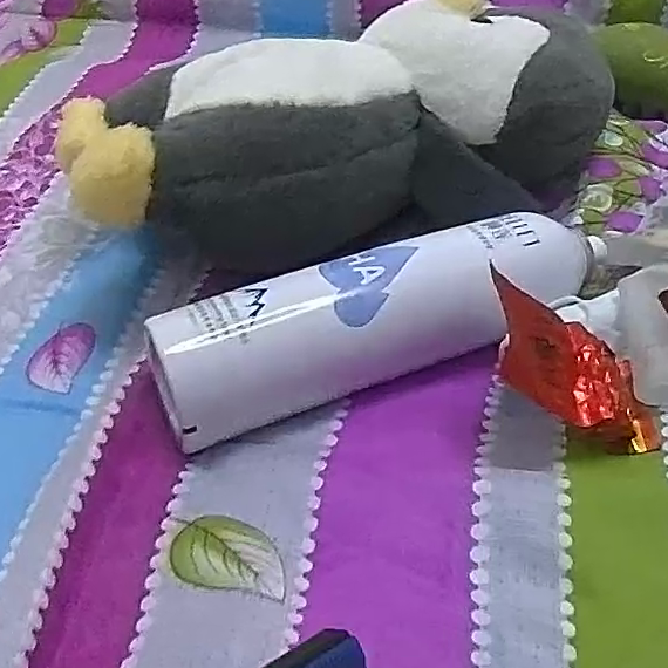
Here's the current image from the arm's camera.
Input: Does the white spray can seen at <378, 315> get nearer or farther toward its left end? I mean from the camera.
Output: nearer
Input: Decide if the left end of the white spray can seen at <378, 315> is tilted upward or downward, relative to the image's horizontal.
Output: down
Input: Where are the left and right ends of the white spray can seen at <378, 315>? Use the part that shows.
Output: <162, 402> and <598, 237>
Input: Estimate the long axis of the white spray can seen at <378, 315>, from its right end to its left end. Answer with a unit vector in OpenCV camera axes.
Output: [-0.89, 0.33, -0.31]
